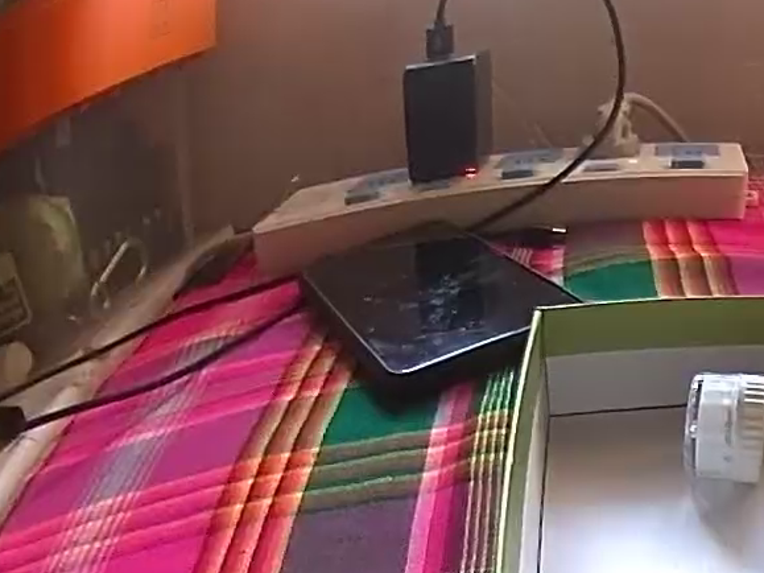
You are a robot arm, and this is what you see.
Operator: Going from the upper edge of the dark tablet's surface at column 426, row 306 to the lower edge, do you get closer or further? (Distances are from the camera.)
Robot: closer
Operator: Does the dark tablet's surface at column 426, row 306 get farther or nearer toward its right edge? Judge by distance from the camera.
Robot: nearer
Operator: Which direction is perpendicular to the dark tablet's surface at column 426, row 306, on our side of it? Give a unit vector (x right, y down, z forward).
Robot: (-0.19, -0.92, -0.34)
